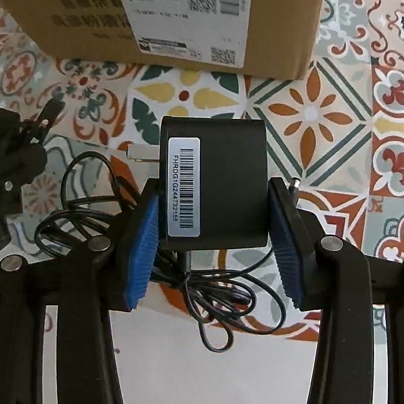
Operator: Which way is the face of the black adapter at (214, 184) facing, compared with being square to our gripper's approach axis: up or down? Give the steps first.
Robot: Normal (right, down, forward): [-0.02, -0.12, -0.99]
Fingers: [0.03, -0.54, 0.84]
Result: Up
